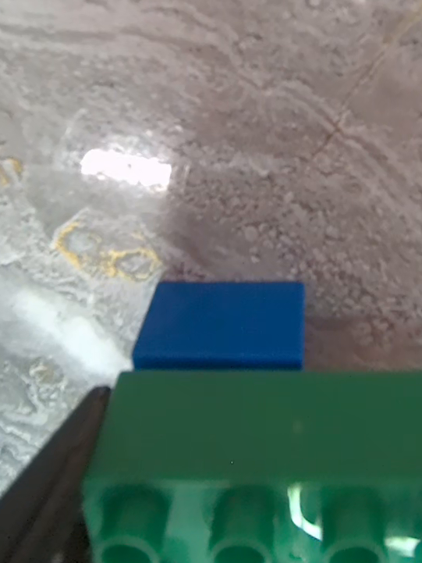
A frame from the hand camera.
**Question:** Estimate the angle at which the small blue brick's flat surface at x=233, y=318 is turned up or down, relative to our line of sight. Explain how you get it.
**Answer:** Normal (right, down, forward): [-0.10, -0.72, -0.69]
Result: 43 degrees up

